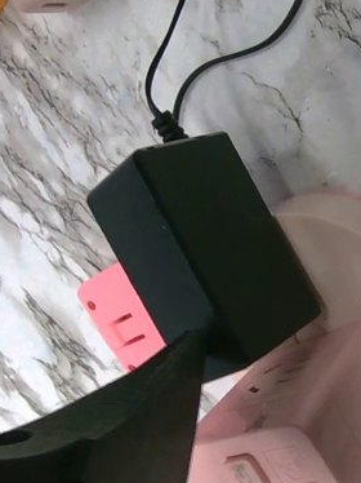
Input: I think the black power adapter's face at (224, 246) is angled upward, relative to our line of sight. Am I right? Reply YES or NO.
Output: YES
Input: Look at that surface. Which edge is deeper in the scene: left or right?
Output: Right.
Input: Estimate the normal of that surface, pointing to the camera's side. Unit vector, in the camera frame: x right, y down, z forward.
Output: [0.50, -0.32, -0.80]
